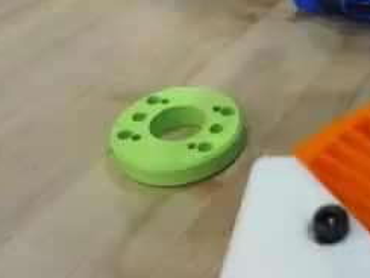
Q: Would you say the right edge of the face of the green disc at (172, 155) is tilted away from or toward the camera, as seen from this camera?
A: toward
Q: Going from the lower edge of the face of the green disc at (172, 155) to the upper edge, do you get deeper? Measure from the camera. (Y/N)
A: Y
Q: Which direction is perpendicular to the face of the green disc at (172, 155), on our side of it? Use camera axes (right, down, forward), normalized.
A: (-0.19, -0.73, -0.66)
